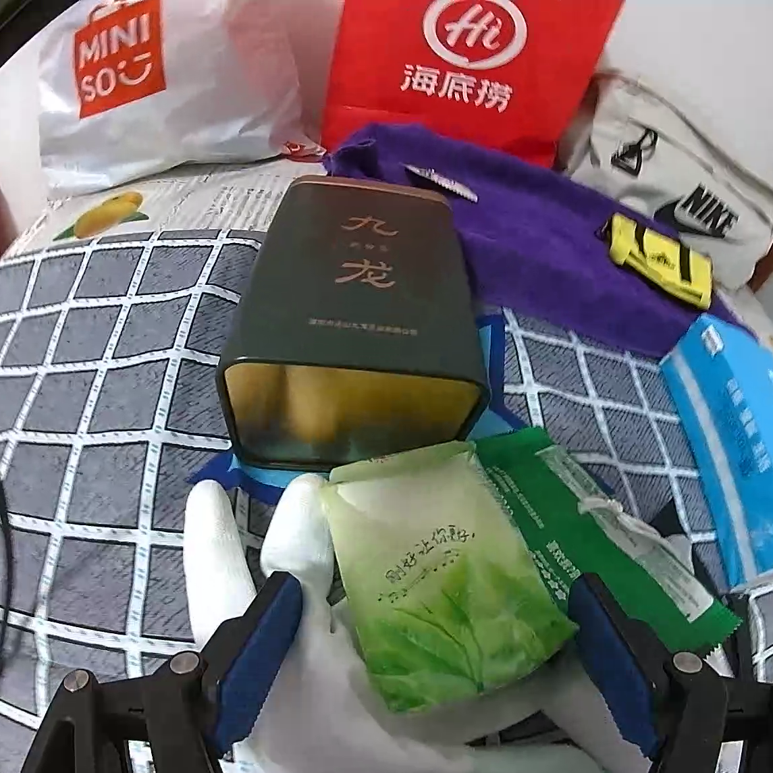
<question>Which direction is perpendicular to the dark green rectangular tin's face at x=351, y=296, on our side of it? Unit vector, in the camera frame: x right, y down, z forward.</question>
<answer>x=0.16, y=-0.60, z=-0.78</answer>
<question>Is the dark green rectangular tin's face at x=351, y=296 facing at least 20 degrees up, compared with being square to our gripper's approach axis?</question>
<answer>Yep.</answer>
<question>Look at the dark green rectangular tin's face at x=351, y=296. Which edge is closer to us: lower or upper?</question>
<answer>Lower.</answer>
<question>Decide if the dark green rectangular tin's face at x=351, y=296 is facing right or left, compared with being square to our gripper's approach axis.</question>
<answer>Right.</answer>
